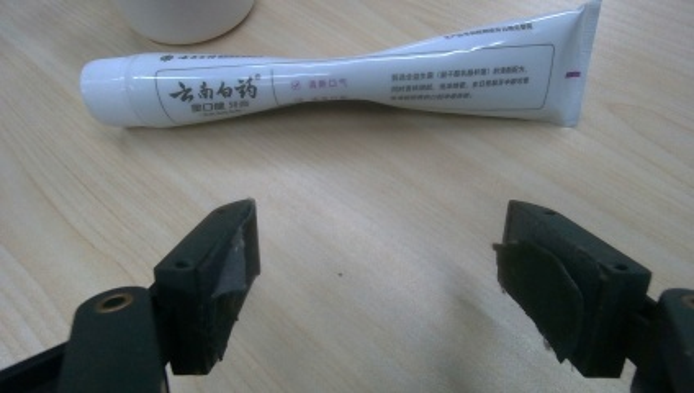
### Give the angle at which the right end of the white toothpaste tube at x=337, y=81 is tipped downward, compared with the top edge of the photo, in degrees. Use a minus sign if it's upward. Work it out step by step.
Ends: right x=590, y=65; left x=83, y=98
Result: -4

